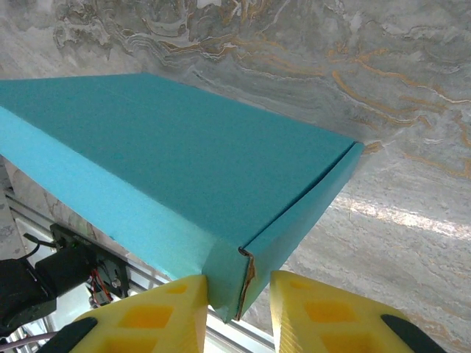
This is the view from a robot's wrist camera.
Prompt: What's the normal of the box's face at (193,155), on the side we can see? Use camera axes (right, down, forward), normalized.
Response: (0.16, -0.86, -0.48)

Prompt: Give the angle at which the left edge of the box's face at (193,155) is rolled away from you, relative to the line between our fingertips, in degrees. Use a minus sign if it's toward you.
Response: -11

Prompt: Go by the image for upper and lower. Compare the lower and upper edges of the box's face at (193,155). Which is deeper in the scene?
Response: Upper

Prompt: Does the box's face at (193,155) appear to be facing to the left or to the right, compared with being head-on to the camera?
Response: Right

